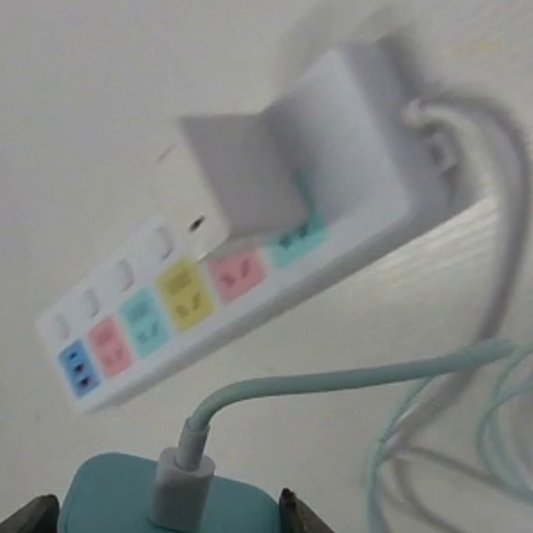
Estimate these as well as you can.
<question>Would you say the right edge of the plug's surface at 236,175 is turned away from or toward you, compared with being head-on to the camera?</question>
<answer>Away from me.</answer>
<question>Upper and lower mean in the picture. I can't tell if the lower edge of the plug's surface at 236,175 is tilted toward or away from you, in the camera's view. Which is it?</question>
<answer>Toward me.</answer>
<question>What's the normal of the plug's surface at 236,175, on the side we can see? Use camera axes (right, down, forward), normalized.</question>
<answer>x=0.65, y=-0.44, z=-0.62</answer>
